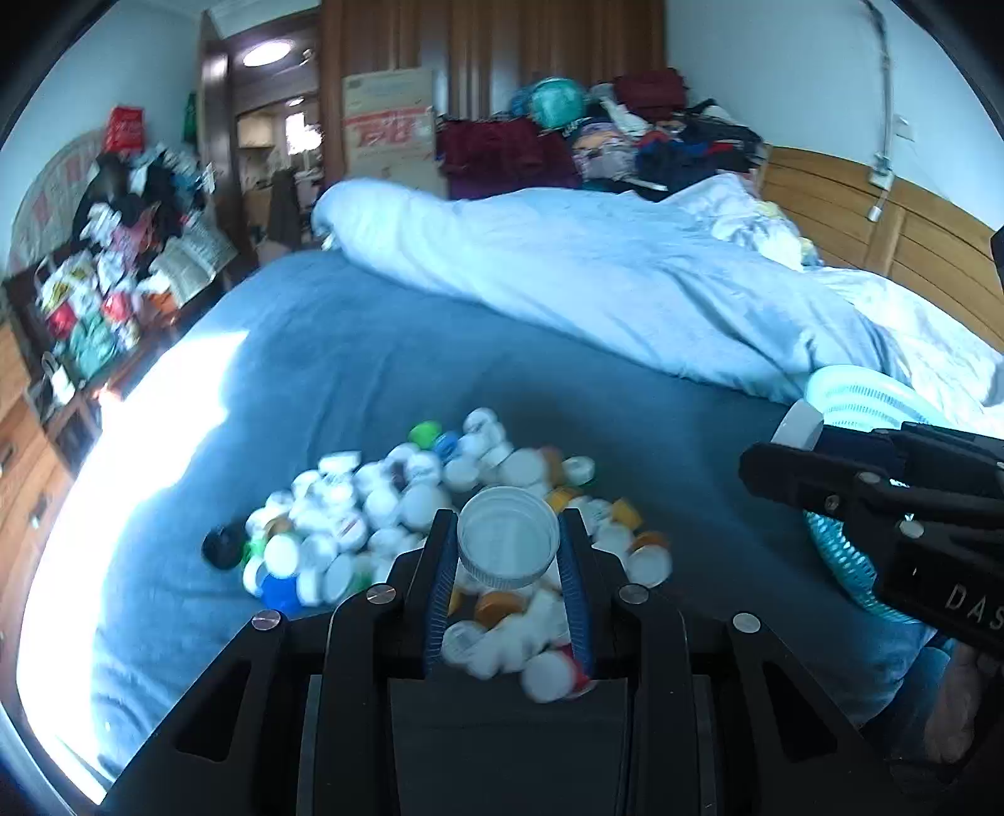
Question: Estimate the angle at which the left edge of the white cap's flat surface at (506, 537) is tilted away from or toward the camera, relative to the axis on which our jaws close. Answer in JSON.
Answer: {"direction": "toward", "degrees": 3}

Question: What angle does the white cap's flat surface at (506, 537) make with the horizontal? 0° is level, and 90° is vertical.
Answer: 8°.

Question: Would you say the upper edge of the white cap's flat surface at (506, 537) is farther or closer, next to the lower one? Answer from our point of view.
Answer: Farther.

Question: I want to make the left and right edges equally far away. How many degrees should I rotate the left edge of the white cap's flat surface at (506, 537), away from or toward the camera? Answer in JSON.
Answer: {"turn": "away", "degrees": 5}

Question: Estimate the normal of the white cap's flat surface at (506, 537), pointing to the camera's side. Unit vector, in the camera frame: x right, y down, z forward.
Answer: [0.07, -0.72, -0.69]

